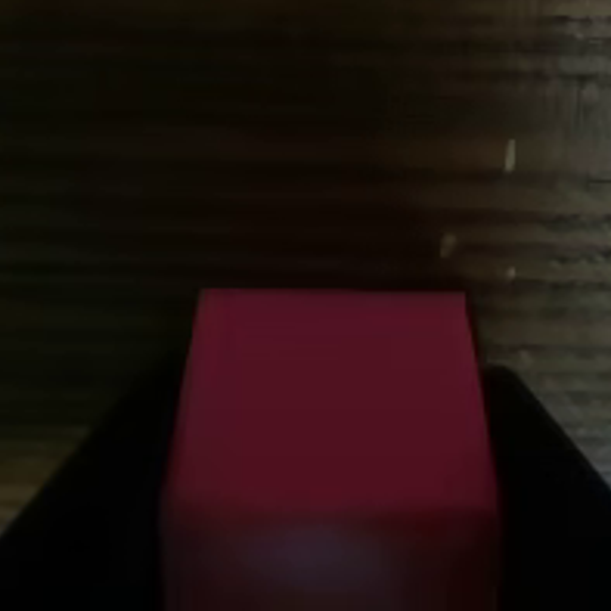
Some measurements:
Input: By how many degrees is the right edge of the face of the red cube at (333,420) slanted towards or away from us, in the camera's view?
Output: Away by 2 deg
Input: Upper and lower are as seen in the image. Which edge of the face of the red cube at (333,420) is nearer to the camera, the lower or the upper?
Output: Lower
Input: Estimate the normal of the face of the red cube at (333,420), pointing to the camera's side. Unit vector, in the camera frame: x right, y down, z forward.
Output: x=0.02, y=-0.80, z=-0.60
